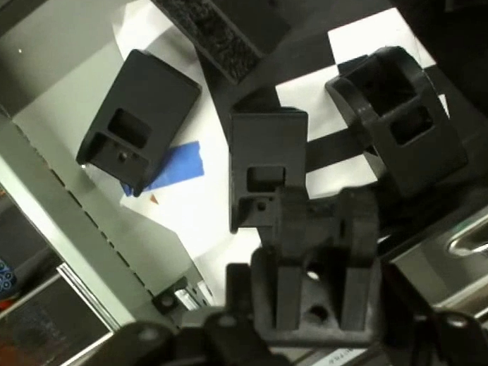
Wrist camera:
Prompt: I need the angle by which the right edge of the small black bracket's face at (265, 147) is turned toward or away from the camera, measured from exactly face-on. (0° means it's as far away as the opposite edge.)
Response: Away by 6 degrees

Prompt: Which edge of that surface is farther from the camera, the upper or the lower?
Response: Lower

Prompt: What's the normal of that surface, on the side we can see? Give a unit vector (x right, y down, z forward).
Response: x=0.06, y=0.21, z=-0.98

